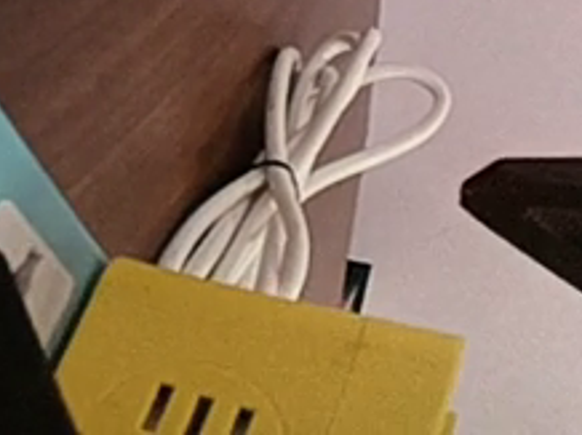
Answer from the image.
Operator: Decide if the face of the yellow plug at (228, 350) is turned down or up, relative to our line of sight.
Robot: Up
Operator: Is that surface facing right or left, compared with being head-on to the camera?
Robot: Left
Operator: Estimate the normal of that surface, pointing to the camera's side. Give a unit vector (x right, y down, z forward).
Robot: [-0.09, -0.44, -0.89]
